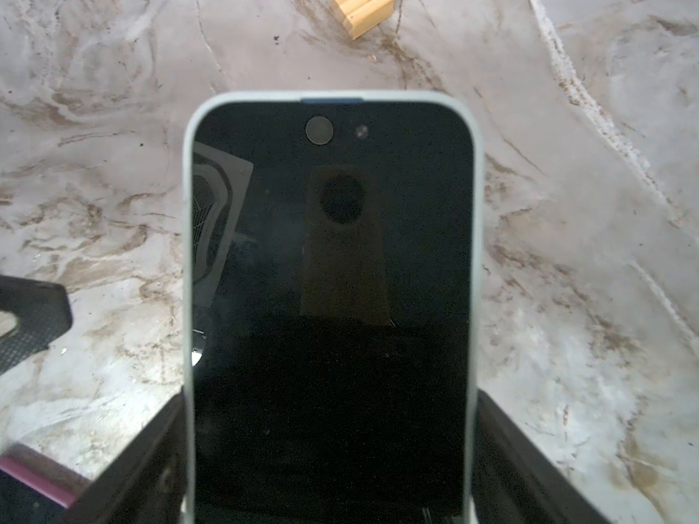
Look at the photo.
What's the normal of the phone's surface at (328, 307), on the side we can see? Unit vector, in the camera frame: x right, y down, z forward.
x=0.02, y=0.17, z=-0.99
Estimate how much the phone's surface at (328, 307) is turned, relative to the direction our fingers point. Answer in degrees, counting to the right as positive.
-3
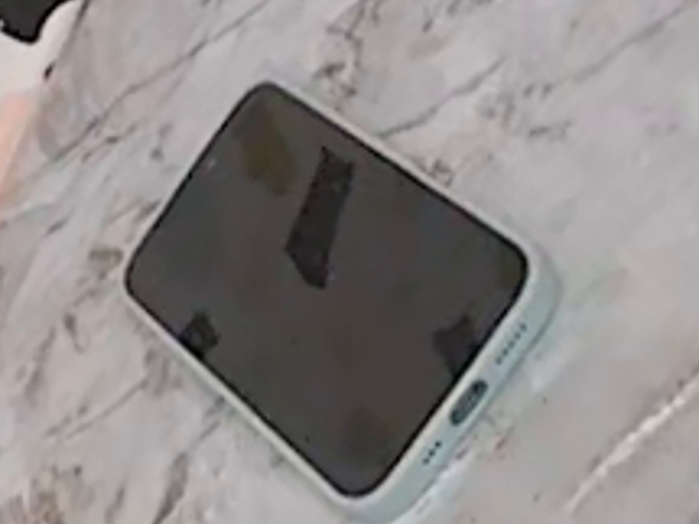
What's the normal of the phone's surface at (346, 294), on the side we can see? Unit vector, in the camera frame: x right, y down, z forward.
x=-0.63, y=-0.47, z=-0.61
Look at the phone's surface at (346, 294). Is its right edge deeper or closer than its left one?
closer
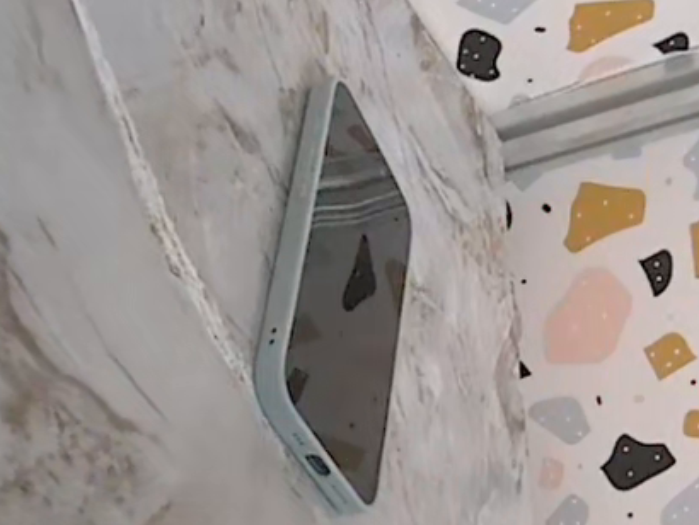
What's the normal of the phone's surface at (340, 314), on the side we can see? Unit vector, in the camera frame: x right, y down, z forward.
x=0.88, y=-0.24, z=-0.42
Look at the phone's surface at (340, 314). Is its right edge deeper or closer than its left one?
deeper
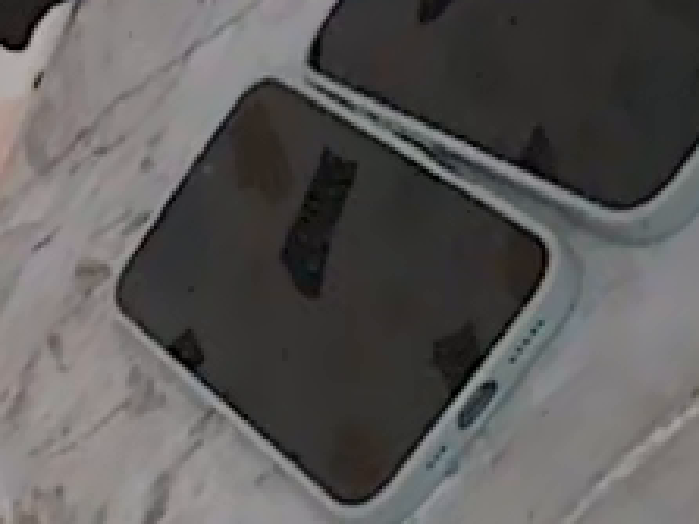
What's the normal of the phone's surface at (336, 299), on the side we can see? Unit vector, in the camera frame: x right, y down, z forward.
x=-0.63, y=-0.48, z=-0.61
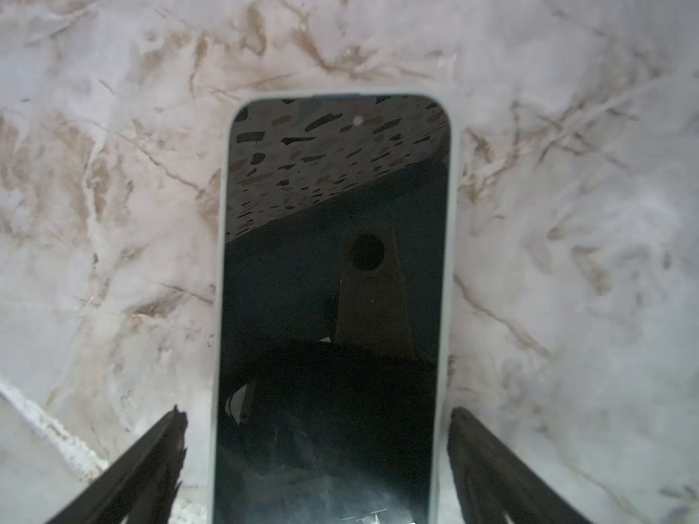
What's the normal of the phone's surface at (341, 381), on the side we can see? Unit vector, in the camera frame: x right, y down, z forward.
x=-0.04, y=-0.02, z=-1.00
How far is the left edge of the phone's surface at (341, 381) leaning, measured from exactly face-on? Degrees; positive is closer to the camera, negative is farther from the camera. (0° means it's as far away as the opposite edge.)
-4
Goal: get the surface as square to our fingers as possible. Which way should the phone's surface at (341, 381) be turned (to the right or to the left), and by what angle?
turn it 10 degrees right
